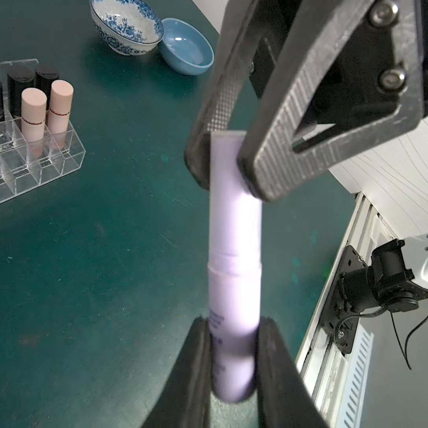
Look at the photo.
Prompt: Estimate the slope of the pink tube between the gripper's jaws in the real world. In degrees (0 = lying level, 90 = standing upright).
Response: 30 degrees

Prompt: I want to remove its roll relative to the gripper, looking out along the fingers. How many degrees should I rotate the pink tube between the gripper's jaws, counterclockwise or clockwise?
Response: turn it 3 degrees CW

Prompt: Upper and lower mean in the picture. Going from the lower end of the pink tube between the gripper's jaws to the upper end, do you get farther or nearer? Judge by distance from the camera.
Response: nearer

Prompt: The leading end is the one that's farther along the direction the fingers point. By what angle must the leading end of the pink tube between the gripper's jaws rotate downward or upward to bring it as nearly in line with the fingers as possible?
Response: turn it 69 degrees down

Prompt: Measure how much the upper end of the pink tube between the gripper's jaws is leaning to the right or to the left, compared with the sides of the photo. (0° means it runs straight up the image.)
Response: 3 degrees left

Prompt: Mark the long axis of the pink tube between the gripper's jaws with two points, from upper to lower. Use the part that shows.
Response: (x=226, y=131) and (x=242, y=402)

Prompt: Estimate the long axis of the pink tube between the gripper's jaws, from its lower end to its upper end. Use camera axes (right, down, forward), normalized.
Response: (-0.07, -0.98, -0.21)

